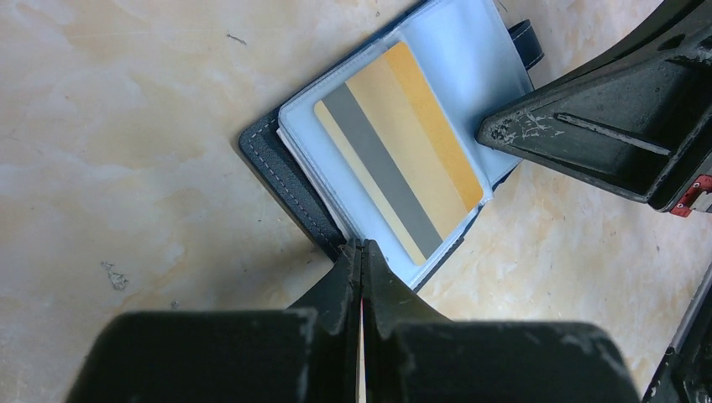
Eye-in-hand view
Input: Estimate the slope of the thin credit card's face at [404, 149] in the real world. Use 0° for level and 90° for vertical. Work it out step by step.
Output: Normal (right, down, forward): (0.47, 0.04, -0.88)
Up: (0.49, 0.00, -0.87)
Result: 3°
